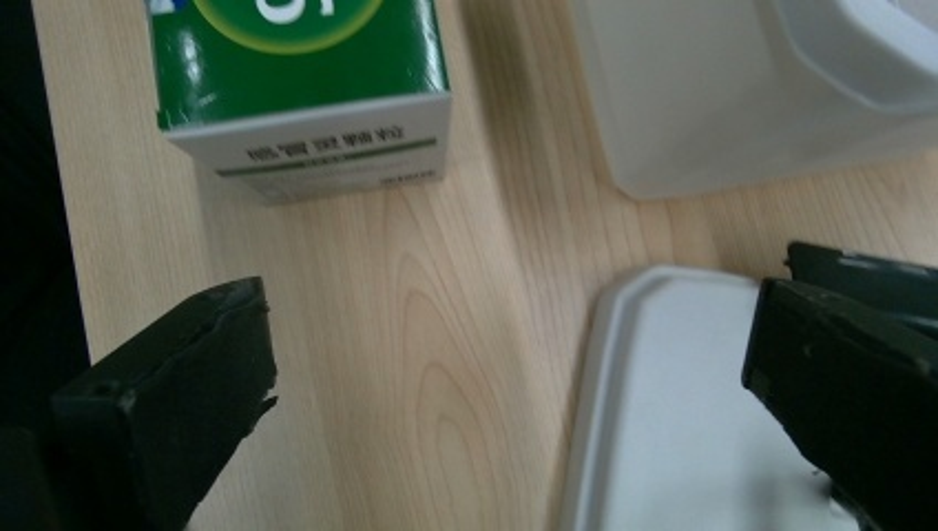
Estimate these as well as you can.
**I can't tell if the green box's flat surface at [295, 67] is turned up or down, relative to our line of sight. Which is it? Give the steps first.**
Normal (right, down, forward): [0.07, -0.07, -0.99]
Result: Up

